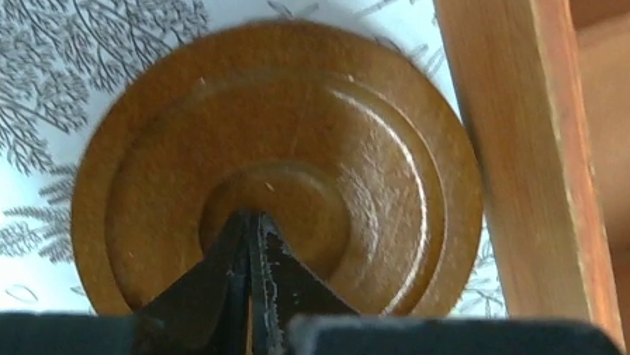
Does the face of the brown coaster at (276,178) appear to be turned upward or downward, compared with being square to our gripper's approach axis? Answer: upward
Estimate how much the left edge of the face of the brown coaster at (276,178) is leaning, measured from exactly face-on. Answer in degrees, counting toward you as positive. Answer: 2
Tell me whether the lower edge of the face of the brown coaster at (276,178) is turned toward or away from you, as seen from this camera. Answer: away from me
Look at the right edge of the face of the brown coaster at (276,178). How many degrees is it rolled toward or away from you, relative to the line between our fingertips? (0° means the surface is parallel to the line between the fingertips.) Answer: 0 degrees
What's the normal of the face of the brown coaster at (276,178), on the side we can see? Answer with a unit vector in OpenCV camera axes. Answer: x=0.10, y=0.31, z=-0.94
